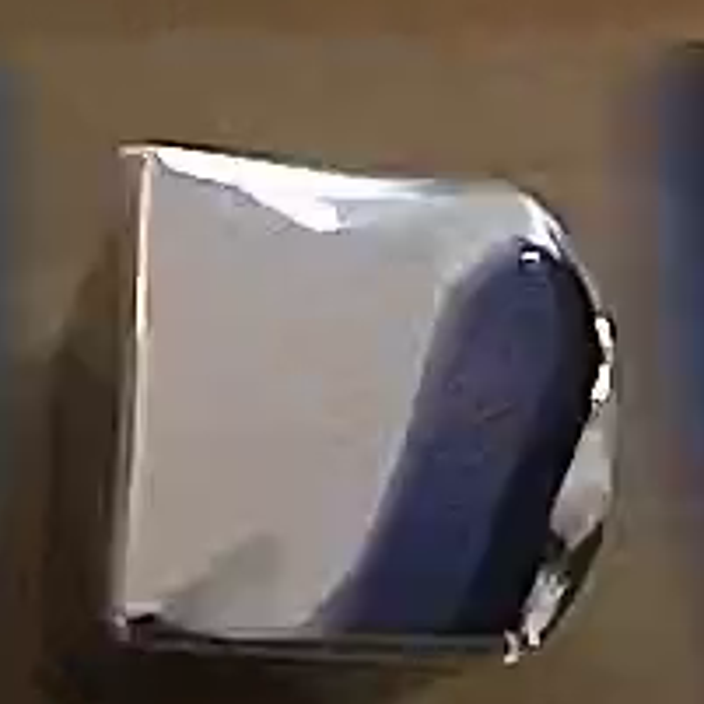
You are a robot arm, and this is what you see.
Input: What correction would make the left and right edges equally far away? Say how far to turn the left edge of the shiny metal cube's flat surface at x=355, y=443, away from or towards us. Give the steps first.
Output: Normal (right, down, forward): x=0.17, y=-0.06, z=-0.98
Result: turn it away from us by 10°
